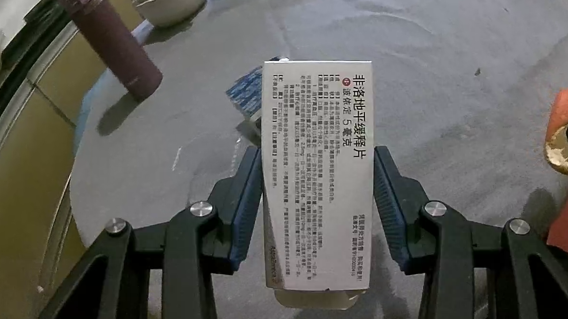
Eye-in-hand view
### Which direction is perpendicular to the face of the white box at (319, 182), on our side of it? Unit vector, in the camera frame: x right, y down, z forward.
(-0.13, 0.07, -0.99)

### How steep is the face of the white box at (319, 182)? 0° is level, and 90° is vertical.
36°

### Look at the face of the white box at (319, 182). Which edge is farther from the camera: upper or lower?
lower

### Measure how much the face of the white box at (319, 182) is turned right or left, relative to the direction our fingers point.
3° left

